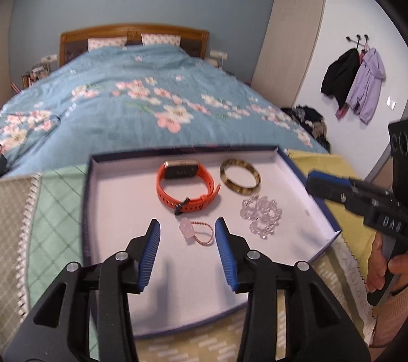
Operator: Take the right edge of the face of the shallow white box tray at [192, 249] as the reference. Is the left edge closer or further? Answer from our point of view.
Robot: closer
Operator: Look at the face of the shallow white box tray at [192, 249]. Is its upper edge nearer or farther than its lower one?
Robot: farther
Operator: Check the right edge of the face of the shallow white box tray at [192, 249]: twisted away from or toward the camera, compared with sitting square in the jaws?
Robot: away
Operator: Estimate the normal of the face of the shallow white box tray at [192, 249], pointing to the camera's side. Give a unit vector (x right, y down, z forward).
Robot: (0.24, -0.66, -0.71)
